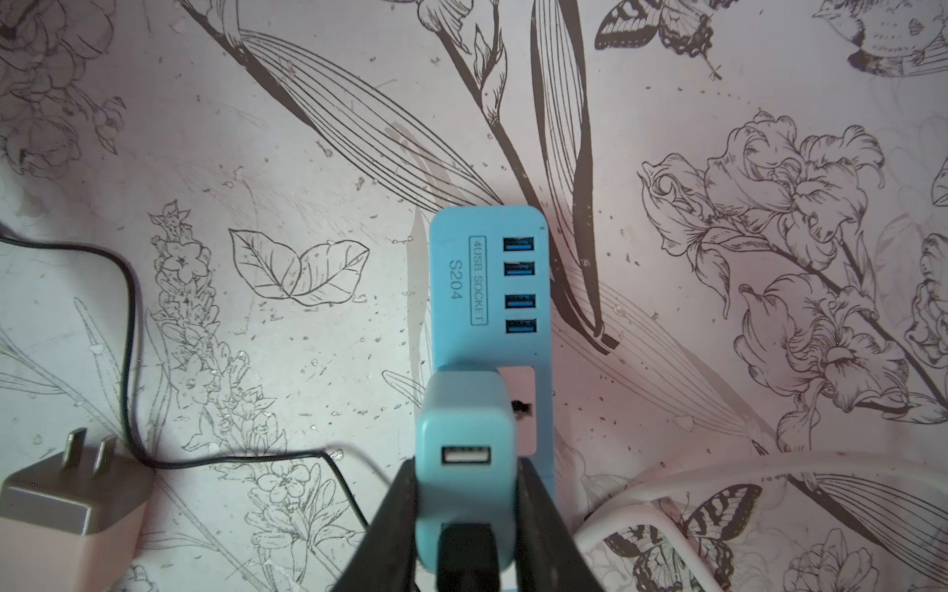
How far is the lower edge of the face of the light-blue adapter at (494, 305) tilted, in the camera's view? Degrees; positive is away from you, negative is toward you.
1
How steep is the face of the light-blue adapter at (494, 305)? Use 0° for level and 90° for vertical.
1°.
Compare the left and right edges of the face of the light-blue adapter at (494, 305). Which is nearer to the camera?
Left.
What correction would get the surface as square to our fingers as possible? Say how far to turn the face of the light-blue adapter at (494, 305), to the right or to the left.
Turn it 4° left.
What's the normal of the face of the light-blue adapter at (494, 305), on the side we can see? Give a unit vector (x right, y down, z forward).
[0.09, 0.00, -1.00]
